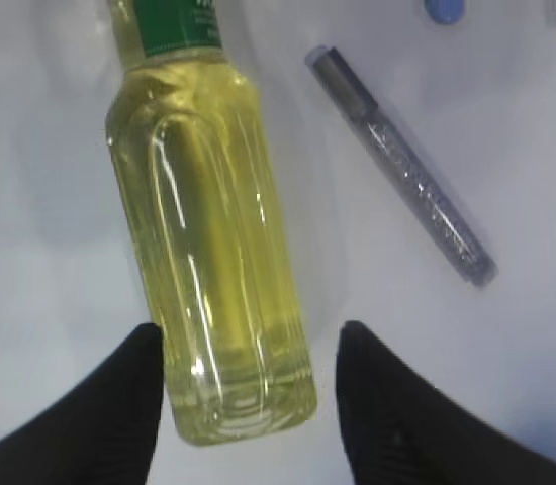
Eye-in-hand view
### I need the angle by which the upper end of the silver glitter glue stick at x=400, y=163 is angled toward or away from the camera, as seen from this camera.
toward the camera by 13°

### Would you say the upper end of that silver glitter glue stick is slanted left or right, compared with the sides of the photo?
left

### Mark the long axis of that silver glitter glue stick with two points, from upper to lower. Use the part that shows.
x=316, y=47 and x=488, y=283

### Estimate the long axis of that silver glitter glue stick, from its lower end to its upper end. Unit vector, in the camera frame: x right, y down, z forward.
[-0.60, -0.78, -0.19]

